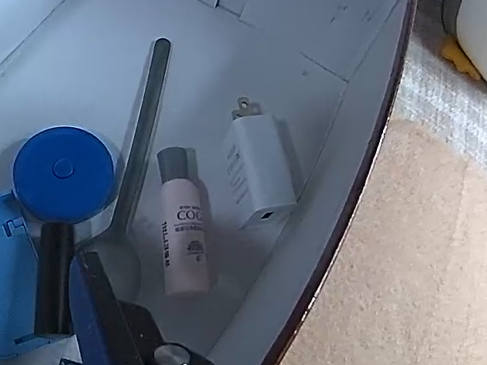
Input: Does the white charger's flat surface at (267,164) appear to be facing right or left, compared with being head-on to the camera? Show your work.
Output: Normal (right, down, forward): (0.23, -0.39, -0.89)
Result: Right.
